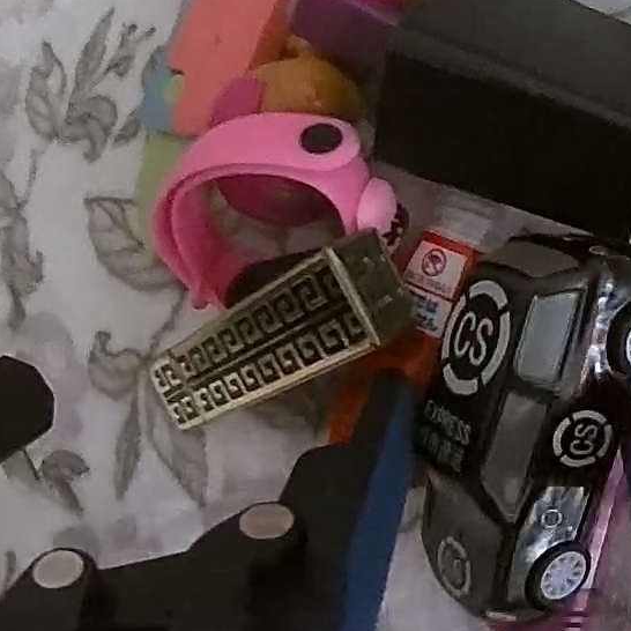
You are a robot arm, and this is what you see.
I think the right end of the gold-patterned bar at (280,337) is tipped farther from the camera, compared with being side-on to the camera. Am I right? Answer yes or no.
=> No
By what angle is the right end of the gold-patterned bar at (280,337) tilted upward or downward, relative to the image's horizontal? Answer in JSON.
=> {"direction": "up", "degrees": 28}
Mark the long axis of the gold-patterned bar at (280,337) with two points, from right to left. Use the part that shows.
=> (401,273) and (160,401)
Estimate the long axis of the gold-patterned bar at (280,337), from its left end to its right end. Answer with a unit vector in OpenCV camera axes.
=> x=0.61, y=-0.33, z=-0.72
